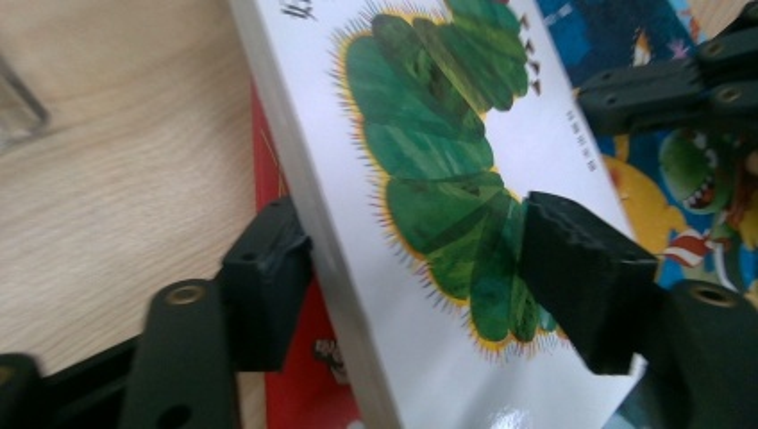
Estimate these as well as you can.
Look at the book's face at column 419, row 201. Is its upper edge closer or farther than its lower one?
Farther
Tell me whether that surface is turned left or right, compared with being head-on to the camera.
Right
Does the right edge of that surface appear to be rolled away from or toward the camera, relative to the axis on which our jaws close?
Away from the camera
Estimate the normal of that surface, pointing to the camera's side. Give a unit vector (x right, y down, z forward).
(0.46, -0.24, -0.86)
